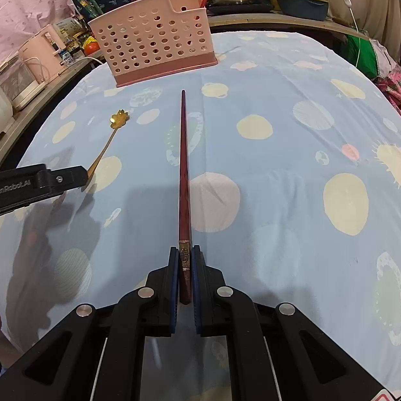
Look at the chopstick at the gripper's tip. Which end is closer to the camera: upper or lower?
The lower end.
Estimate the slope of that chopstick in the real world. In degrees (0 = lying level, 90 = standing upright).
2 degrees.
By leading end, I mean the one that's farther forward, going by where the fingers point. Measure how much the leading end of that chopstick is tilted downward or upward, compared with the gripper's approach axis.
Upward by 42 degrees.
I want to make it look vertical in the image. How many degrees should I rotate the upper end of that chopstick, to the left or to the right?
Turn it to the right by 1 degree.
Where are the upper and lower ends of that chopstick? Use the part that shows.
(182,90) and (186,304)
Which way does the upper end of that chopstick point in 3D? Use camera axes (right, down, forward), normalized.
x=-0.06, y=-0.83, z=0.56
